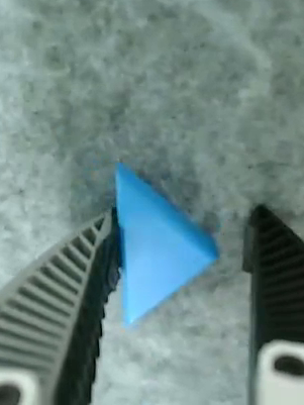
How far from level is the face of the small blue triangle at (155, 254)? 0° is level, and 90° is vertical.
7°
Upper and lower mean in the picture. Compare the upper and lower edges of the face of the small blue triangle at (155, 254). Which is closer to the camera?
Upper
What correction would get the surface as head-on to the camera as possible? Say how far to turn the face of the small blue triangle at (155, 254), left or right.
Turn it right by 2°
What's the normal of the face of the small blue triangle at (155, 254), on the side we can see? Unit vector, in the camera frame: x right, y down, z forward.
[-0.03, 0.37, -0.93]
